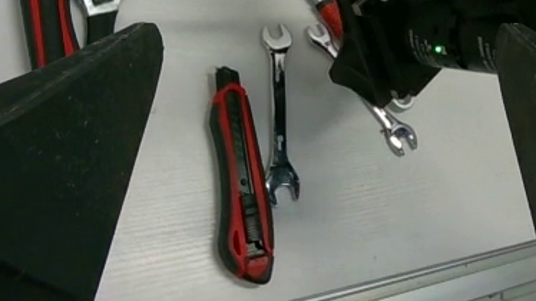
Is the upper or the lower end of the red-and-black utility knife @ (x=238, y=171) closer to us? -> the lower end
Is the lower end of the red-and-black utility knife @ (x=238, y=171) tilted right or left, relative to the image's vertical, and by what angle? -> right by 7 deg
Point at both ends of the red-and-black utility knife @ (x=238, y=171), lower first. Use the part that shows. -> (x=252, y=286) and (x=226, y=67)
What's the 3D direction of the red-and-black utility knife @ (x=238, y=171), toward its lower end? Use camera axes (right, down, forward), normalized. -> (0.16, 0.97, -0.19)
